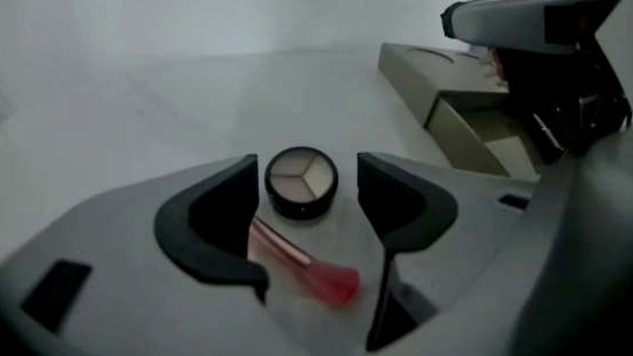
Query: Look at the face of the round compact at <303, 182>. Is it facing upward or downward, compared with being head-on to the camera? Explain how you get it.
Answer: Normal (right, down, forward): (0.03, -0.43, -0.90)
Result: Up
